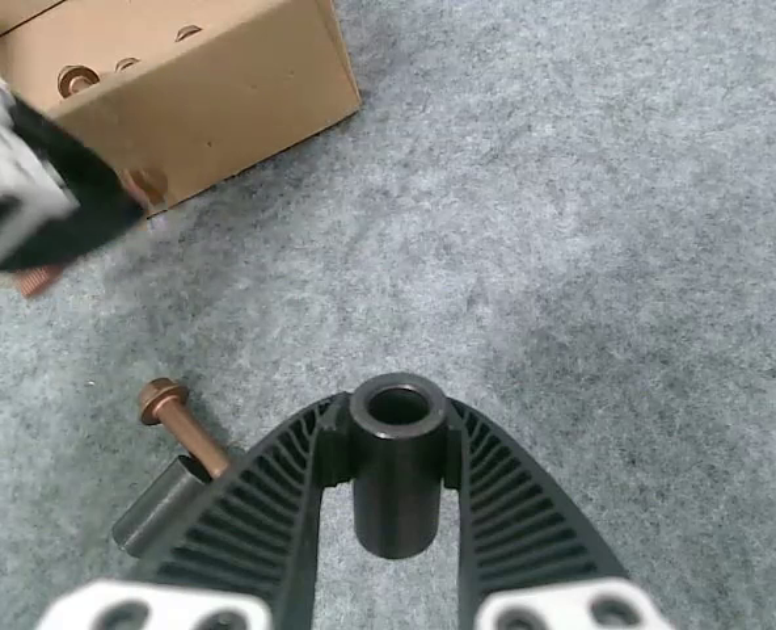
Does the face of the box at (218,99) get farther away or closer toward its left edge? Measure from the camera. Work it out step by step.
Normal (right, down, forward): x=0.34, y=0.84, z=-0.42
Result: Closer.
